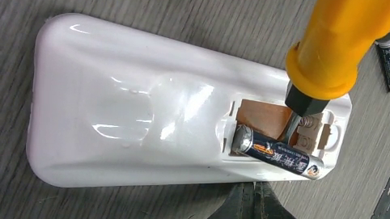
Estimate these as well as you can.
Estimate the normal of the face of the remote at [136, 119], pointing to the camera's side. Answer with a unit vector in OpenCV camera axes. x=0.40, y=0.14, z=-0.91
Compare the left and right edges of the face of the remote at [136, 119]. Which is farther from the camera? the right edge
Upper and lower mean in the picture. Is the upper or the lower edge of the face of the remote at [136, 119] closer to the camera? the upper edge
